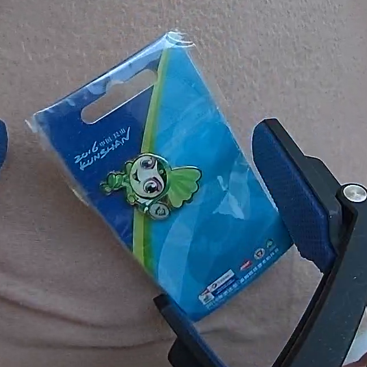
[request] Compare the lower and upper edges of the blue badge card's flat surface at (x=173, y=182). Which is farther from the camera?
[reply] lower
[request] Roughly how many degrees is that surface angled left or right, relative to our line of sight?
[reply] 19 degrees right
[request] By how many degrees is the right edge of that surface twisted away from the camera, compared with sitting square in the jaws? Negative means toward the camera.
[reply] 10
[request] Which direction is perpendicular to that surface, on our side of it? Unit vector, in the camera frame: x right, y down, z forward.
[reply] x=0.34, y=0.22, z=-0.91
